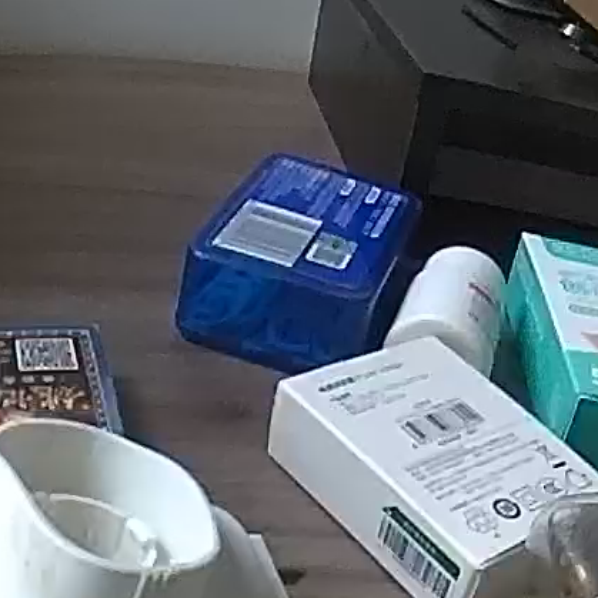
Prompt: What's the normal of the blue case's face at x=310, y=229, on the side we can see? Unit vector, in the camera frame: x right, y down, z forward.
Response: x=0.18, y=-0.83, z=-0.53

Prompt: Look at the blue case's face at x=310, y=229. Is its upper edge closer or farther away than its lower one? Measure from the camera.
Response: Farther away

